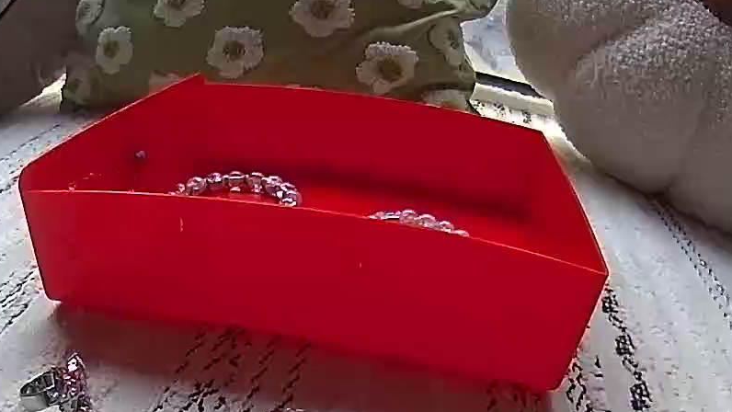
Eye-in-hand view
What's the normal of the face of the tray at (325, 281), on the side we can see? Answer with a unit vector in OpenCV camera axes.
(-0.15, 0.42, -0.90)
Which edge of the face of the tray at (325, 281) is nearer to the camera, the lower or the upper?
upper
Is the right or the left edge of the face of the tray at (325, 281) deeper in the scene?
left
